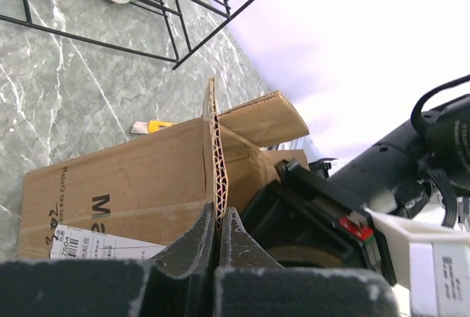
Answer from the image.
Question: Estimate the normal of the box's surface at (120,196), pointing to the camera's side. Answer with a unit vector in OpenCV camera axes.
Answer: [-0.52, -0.28, -0.81]

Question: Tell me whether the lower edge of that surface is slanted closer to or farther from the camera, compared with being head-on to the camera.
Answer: Closer

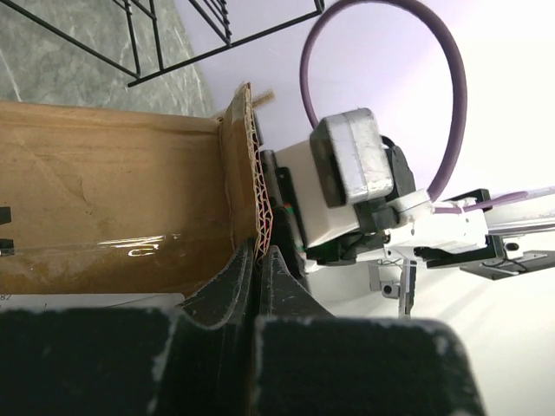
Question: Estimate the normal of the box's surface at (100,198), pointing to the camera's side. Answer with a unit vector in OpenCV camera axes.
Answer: [0.31, -0.26, -0.91]

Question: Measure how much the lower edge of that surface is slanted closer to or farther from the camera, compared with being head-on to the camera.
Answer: Closer by 17°

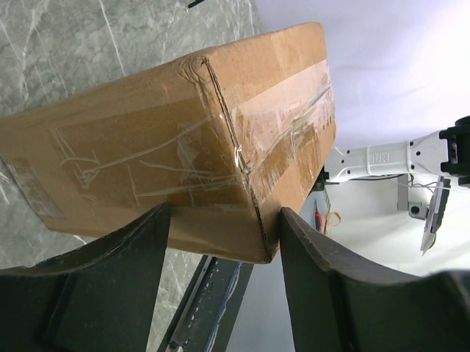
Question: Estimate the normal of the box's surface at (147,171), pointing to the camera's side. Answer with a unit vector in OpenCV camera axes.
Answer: [-0.46, 0.48, -0.75]

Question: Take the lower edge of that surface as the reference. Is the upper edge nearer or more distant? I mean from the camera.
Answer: Nearer

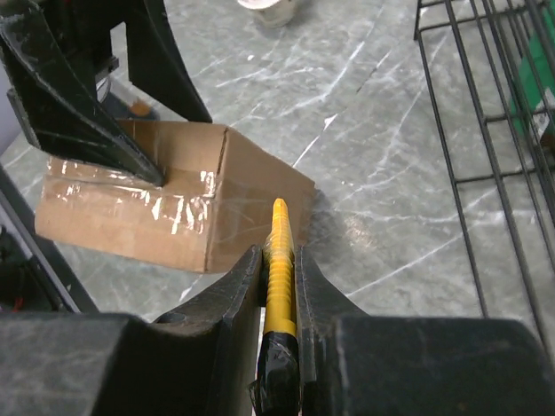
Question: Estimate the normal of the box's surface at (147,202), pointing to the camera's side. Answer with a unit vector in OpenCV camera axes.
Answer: [-0.30, -0.13, -0.94]

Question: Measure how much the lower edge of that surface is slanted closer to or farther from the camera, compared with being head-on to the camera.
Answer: Closer by 11°

